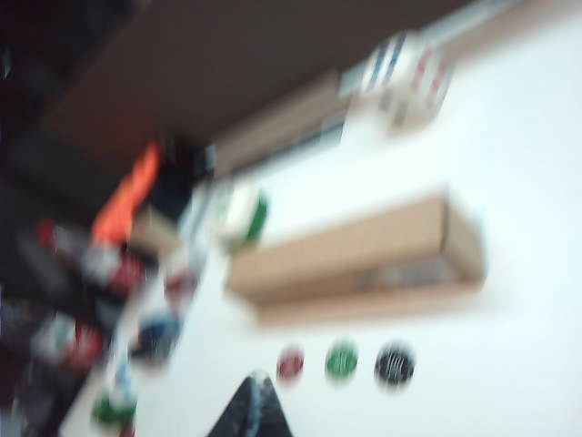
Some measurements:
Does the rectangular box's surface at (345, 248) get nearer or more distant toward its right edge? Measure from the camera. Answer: nearer
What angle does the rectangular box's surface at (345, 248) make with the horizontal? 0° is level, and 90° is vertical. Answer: 0°
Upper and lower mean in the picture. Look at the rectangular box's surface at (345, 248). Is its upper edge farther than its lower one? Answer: yes
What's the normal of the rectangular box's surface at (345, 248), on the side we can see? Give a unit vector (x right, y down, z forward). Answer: [-0.66, -0.56, -0.50]
